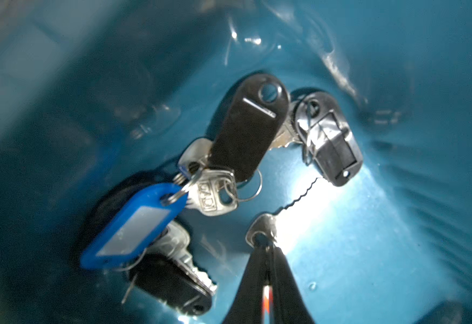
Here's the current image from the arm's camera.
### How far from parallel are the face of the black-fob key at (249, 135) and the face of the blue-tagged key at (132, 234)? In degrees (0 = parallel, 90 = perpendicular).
30 degrees.

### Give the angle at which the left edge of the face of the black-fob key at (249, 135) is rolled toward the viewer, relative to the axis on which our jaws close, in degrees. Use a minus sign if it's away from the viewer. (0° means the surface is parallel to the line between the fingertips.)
5

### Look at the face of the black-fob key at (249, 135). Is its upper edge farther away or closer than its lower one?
Closer.

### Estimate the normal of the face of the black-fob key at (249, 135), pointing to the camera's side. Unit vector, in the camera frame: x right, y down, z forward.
x=-0.06, y=0.34, z=-0.94

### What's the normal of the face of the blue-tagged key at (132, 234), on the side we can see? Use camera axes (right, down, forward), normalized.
x=0.38, y=0.55, z=-0.74

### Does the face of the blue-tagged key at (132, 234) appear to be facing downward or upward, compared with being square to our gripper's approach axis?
Downward.

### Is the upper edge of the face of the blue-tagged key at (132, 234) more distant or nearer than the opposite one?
Nearer.

